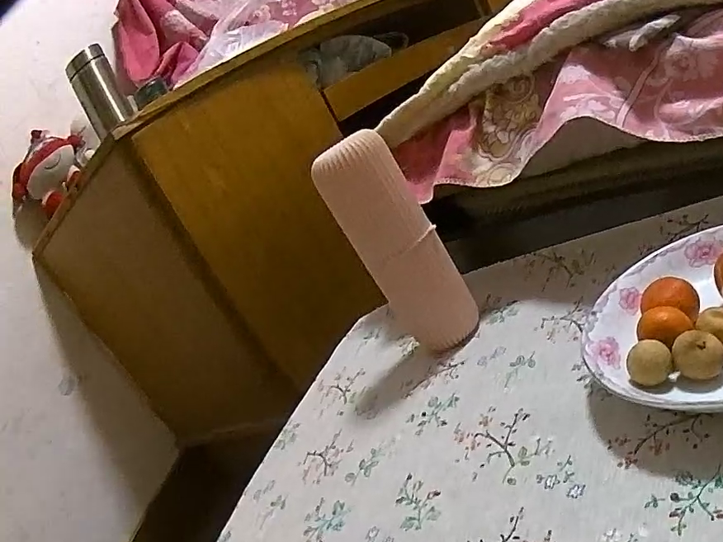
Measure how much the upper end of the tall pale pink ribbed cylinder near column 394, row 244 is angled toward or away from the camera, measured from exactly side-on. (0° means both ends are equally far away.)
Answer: toward the camera by 18°
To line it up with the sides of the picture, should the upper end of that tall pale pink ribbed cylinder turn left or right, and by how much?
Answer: turn it right by 32°
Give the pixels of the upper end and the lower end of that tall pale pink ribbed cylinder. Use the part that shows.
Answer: column 334, row 146 and column 458, row 342
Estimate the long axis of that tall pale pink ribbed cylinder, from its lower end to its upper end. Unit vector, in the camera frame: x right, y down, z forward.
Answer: (-0.56, -0.77, -0.30)
